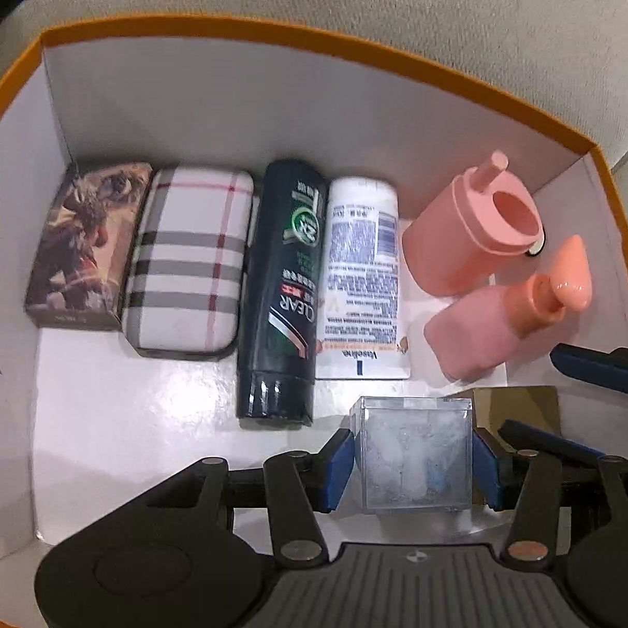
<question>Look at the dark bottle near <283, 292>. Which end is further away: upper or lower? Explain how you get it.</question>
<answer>Ends: upper <305, 160>; lower <274, 425>
Axis, lower to upper (right, down, forward): [0.08, -0.96, 0.28]
Result: The upper end</answer>
